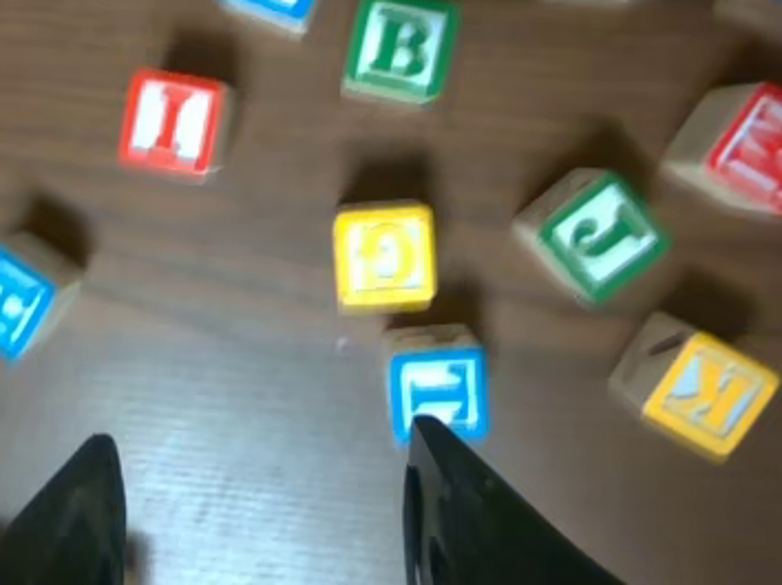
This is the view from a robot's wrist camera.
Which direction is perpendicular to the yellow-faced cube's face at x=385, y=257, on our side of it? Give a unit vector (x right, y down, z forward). (0.08, 0.21, -0.97)
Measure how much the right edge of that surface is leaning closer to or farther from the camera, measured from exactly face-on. Farther by 4°
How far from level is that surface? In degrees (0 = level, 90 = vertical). 1°
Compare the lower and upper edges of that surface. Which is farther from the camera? Lower
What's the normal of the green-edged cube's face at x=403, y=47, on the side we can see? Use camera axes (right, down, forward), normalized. (0.06, 0.21, -0.98)
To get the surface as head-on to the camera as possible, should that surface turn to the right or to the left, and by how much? Turn it left by 5°
